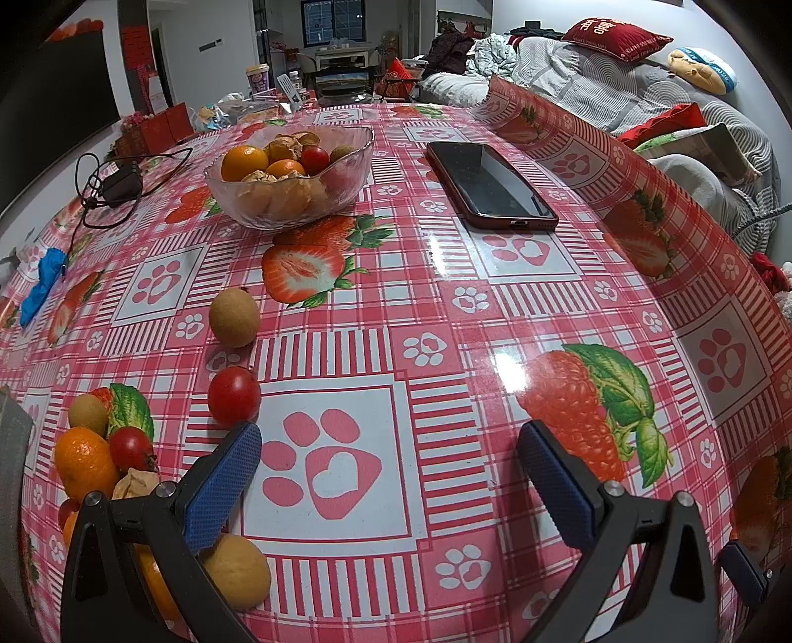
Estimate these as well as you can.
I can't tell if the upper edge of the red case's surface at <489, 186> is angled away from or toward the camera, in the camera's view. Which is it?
Away from the camera.
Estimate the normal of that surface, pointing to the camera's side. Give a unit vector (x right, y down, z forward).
[0.00, -0.61, -0.79]
